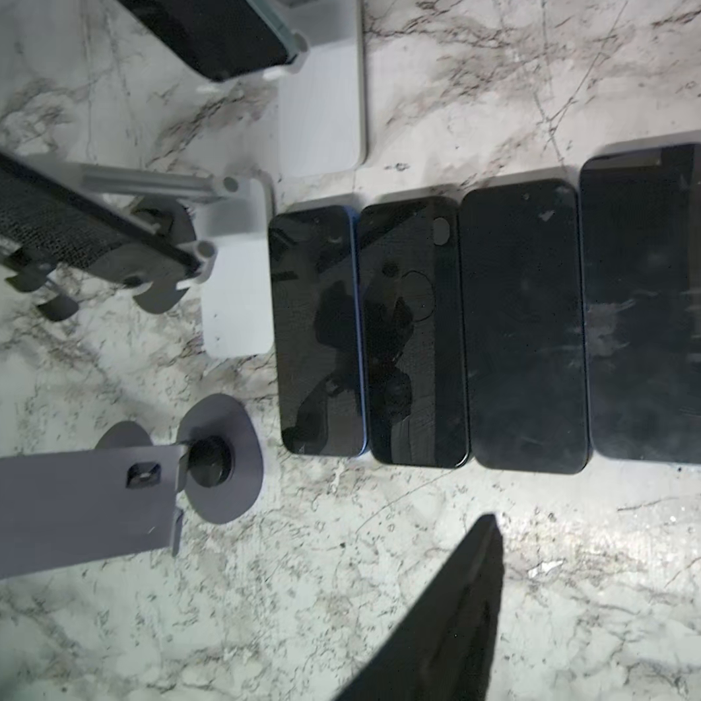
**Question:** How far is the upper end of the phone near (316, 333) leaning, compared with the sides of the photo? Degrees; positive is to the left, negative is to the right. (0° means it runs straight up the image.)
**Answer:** 3

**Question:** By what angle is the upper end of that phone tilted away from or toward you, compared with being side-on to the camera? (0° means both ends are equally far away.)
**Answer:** 2° toward

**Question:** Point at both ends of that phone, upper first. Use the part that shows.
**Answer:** (309, 205) and (324, 463)

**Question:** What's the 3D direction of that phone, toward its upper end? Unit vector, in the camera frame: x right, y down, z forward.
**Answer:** x=-0.08, y=-0.99, z=-0.07

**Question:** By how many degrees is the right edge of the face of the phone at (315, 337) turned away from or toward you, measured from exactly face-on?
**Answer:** 50° toward

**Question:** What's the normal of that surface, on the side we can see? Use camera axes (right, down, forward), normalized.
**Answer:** x=-0.72, y=0.11, z=-0.69

